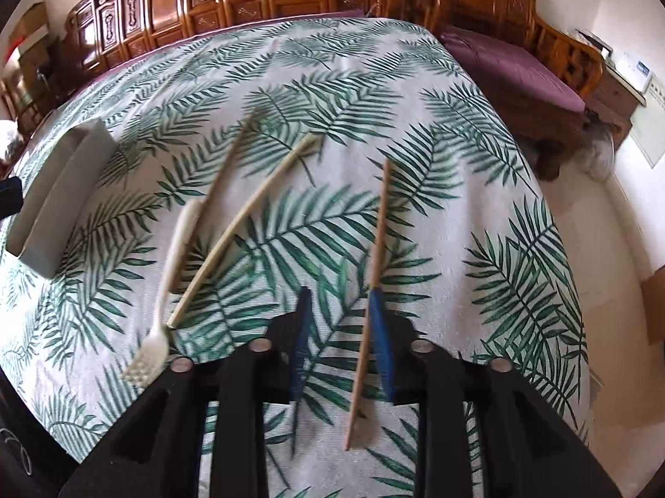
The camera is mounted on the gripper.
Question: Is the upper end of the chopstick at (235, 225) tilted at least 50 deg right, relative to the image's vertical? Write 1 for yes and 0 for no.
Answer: 0

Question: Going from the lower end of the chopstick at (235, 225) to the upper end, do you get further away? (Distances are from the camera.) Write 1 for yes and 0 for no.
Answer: 1

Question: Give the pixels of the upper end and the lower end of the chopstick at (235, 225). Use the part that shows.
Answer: (313, 130) and (168, 327)

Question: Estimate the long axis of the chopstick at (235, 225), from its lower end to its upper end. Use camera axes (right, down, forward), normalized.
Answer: [0.45, -0.80, 0.40]

